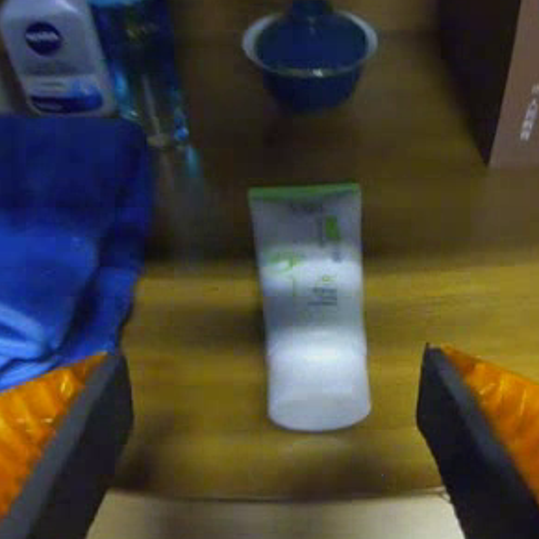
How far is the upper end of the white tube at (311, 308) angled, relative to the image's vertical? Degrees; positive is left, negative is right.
6

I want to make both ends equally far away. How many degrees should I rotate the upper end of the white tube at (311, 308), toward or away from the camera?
turn it toward the camera by 38°

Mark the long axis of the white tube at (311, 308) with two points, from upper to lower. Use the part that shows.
(298, 185) and (324, 429)

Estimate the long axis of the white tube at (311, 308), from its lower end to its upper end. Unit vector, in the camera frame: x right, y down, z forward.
[-0.03, -0.76, 0.65]

